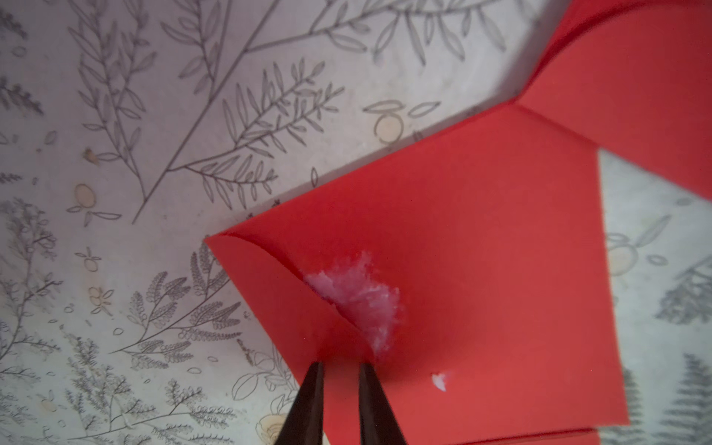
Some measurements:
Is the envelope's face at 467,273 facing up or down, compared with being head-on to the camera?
Down
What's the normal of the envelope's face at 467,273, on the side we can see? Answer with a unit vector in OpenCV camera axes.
[-0.09, 0.29, -0.95]
